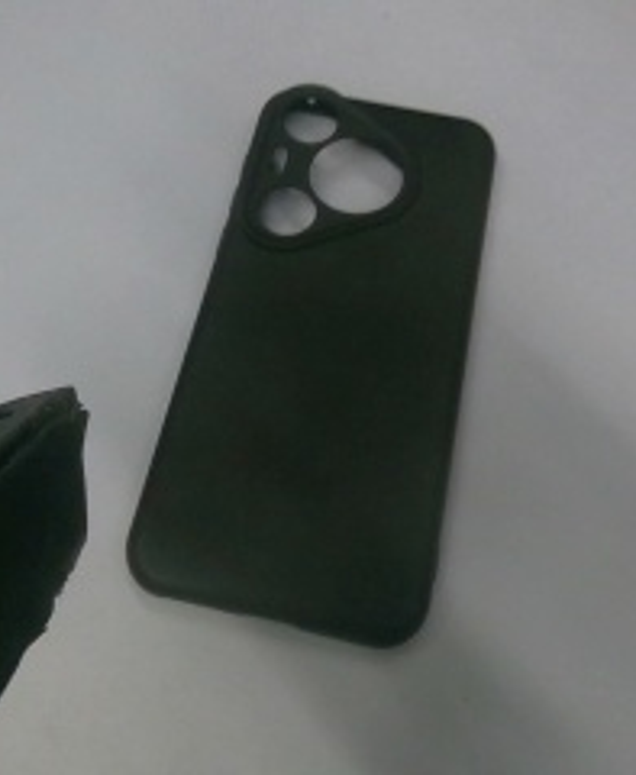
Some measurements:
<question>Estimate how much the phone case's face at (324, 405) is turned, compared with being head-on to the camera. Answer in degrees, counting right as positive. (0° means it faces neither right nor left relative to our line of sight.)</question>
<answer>1</answer>
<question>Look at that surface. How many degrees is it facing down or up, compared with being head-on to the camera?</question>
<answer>Up by 20 deg</answer>
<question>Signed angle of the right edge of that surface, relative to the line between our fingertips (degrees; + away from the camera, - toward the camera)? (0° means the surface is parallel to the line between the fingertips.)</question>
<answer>0</answer>
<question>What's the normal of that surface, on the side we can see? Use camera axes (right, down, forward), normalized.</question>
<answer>[0.01, -0.36, -0.93]</answer>
